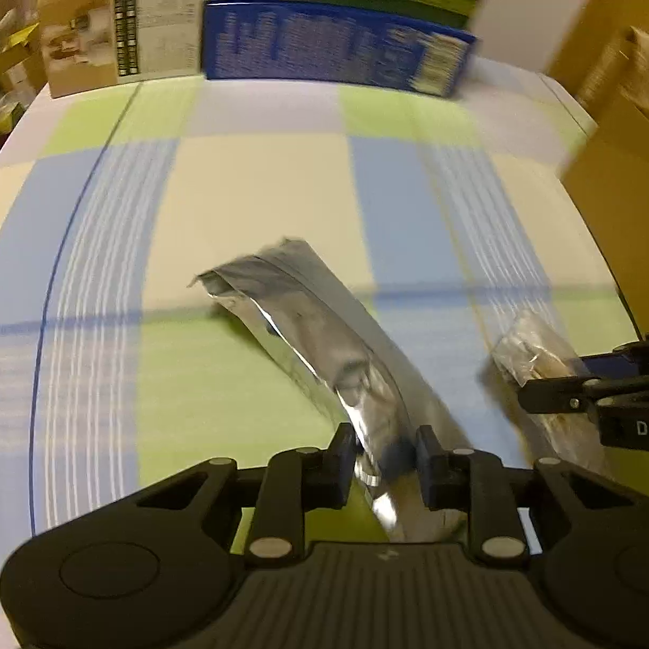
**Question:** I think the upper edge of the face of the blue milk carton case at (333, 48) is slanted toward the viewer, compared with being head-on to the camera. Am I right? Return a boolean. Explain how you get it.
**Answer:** Normal (right, down, forward): (0.12, 0.86, -0.50)
Result: true

